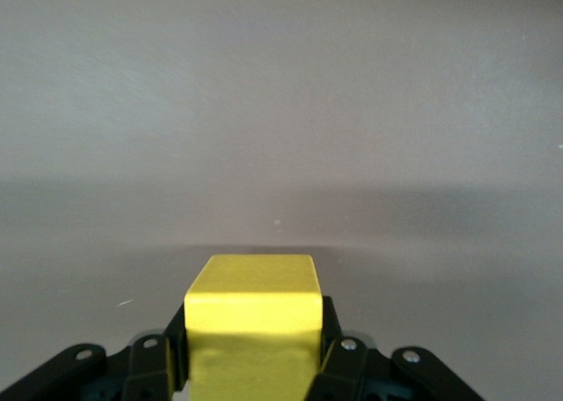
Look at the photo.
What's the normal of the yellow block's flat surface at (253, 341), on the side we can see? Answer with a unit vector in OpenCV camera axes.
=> [0.01, 0.12, -0.99]
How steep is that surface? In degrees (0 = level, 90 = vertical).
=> 3°
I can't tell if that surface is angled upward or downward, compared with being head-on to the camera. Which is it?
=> down
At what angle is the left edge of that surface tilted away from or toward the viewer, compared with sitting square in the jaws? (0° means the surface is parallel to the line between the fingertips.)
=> toward by 1°
